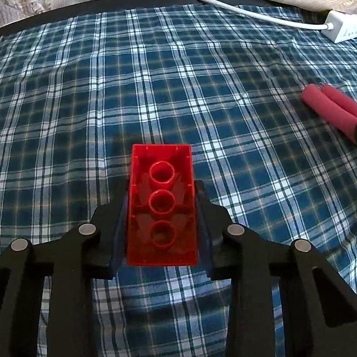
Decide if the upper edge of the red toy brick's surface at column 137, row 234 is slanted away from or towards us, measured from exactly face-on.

away

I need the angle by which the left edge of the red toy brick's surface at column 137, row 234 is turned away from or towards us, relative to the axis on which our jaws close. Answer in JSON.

{"direction": "away", "degrees": 2}

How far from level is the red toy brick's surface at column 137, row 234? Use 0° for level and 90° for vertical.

2°

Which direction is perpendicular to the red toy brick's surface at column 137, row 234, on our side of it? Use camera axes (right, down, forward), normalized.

(0.05, -0.38, -0.92)

